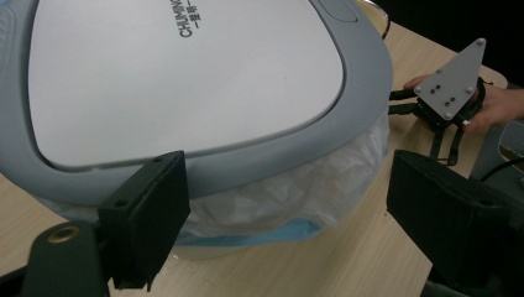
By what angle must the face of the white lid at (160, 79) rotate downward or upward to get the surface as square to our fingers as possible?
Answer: Turn it down by 45°.
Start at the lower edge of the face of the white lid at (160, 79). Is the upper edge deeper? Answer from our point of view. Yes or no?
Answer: Yes.
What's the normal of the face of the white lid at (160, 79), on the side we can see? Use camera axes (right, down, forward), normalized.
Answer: x=0.06, y=-0.46, z=-0.88
